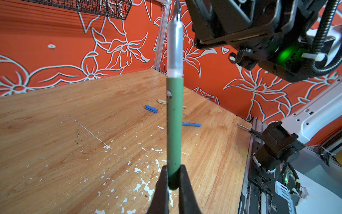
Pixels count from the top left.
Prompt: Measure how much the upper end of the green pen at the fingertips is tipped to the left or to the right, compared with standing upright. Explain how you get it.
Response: Ends: upper column 177, row 0; lower column 172, row 189
Axis, lower to upper (right, down, forward): (0.02, -0.99, -0.16)
Up: (0.22, -0.80, -0.56)
Result: 16 degrees left

